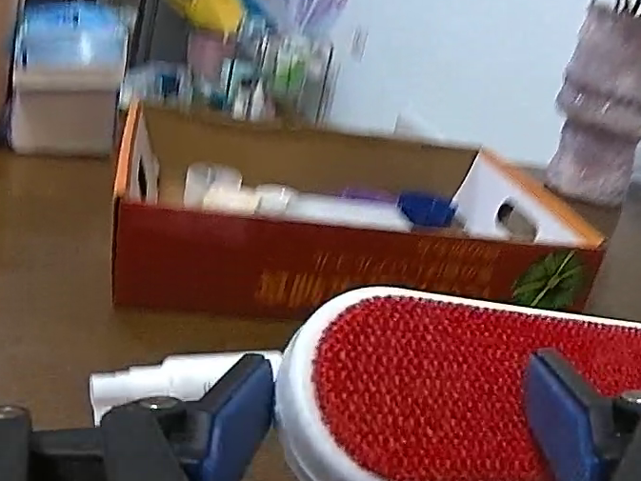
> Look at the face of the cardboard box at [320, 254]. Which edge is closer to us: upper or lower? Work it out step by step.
Normal (right, down, forward): x=0.18, y=0.47, z=-0.86
Result: The upper edge
